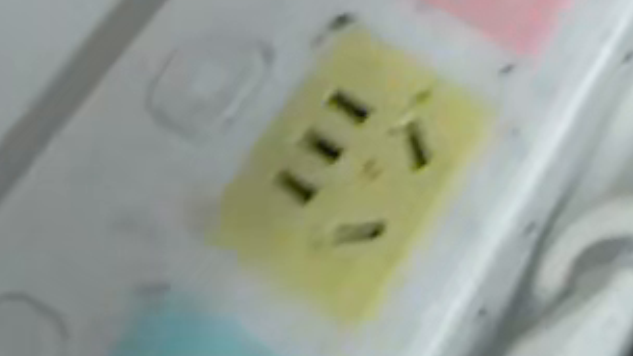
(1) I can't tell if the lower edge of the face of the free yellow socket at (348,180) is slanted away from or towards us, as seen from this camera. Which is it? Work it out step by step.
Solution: Normal (right, down, forward): x=-0.25, y=-0.28, z=-0.93
Result: Towards.
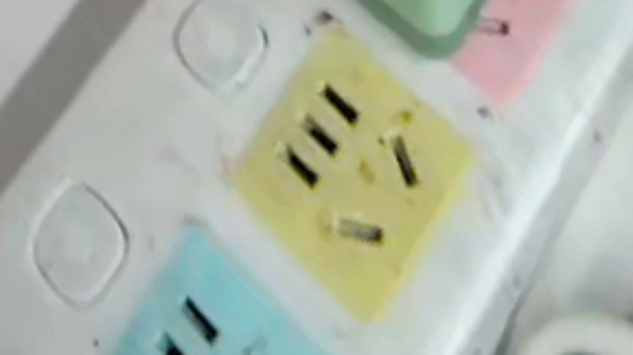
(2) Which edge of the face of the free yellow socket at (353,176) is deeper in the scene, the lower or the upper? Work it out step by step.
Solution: Normal (right, down, forward): x=-0.09, y=-0.30, z=-0.95
Result: Upper.
